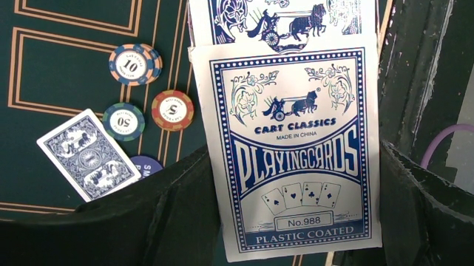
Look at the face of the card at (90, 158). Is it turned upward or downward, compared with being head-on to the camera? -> Downward
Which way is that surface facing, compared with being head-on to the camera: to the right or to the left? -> To the left
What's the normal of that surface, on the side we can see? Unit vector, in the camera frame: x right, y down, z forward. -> x=-0.13, y=0.28, z=-0.95
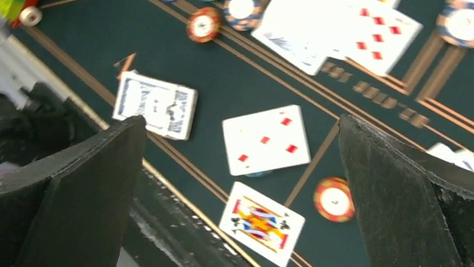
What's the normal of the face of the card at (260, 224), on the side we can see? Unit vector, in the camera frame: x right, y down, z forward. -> x=-0.43, y=0.08, z=-0.90
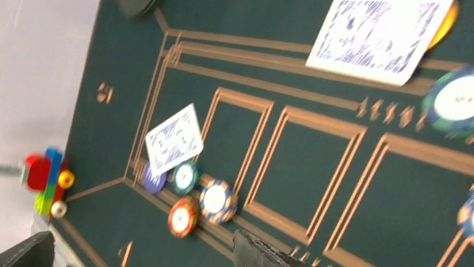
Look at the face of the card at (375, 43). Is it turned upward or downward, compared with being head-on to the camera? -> Upward
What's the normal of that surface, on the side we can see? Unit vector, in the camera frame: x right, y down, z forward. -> x=-0.61, y=-0.16, z=-0.78
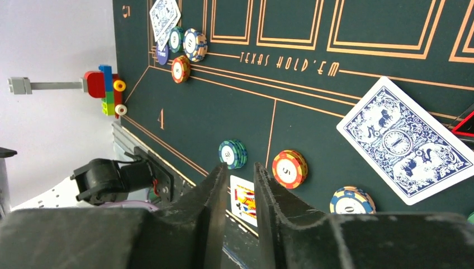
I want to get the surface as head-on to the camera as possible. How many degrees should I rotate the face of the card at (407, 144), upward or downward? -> Turn it upward by 17 degrees
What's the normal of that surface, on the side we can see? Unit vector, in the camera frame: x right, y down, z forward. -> x=-0.79, y=0.24, z=-0.56
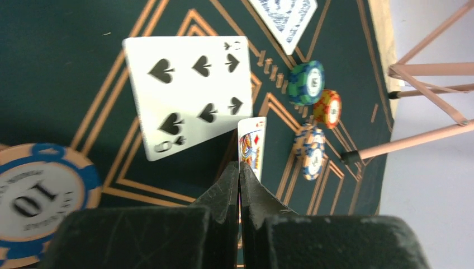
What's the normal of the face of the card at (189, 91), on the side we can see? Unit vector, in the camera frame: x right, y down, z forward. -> x=0.74, y=0.15, z=-0.66
